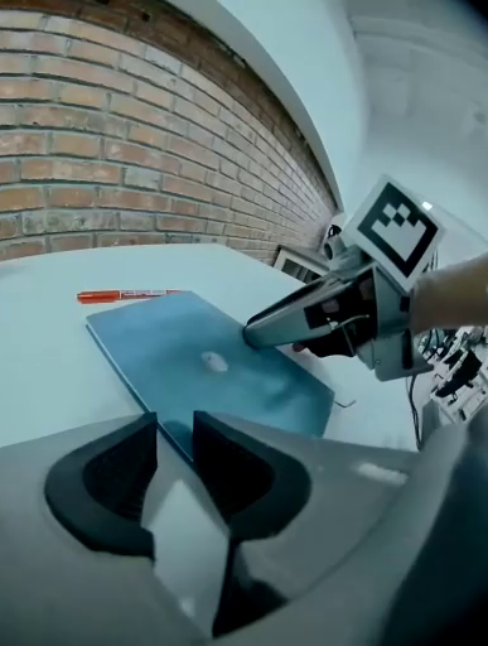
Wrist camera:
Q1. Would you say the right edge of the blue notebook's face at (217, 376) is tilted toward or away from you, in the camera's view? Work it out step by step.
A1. Normal (right, down, forward): [0.29, -0.83, -0.48]
Result: away

